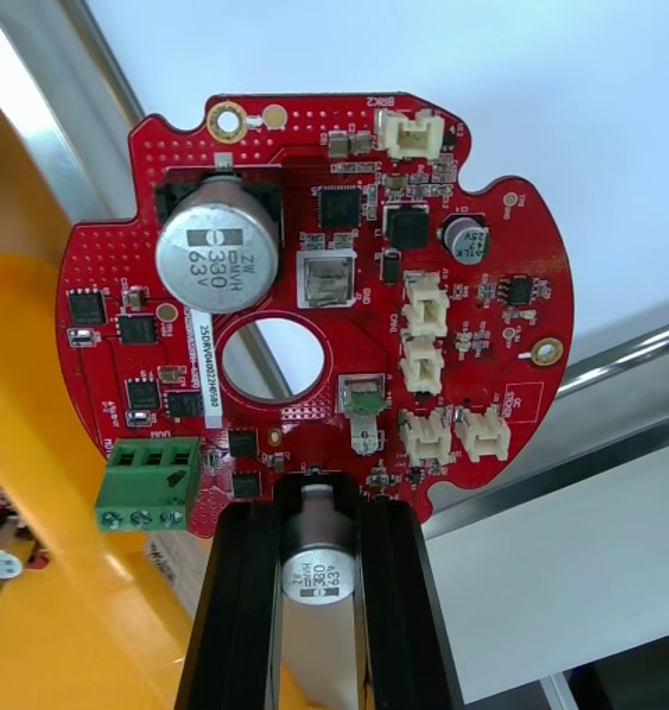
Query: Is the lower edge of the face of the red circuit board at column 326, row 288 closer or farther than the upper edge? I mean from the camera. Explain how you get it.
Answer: Normal (right, down, forward): [0.06, 0.50, -0.86]
Result: Farther.
